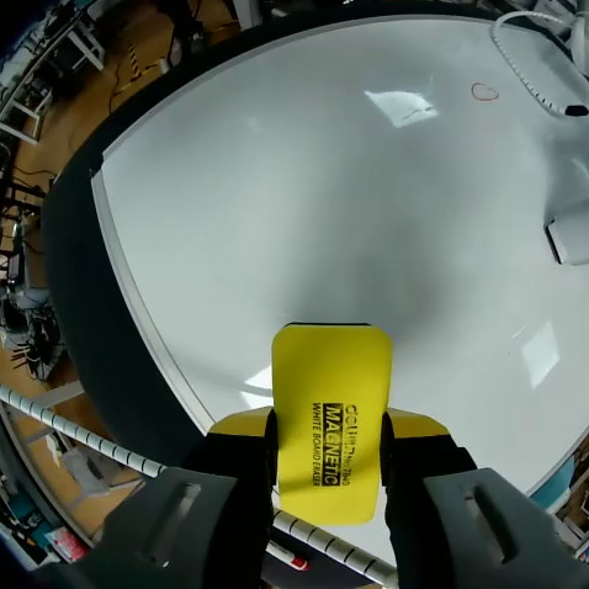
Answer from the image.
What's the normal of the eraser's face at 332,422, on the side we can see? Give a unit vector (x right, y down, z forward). [-0.14, -0.06, -0.99]
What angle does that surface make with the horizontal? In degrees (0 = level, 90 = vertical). 4°
